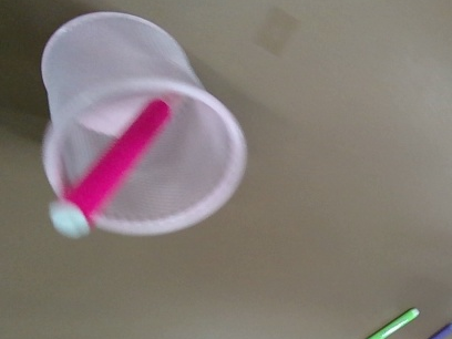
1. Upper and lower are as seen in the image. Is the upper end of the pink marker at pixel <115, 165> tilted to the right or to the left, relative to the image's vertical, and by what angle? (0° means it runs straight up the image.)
right by 39°
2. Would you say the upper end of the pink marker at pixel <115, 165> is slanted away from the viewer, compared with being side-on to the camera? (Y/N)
Y
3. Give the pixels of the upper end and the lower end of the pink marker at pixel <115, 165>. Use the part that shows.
<166, 102> and <60, 232>
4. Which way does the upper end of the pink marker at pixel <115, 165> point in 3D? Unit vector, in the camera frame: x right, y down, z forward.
x=0.35, y=-0.65, z=0.68
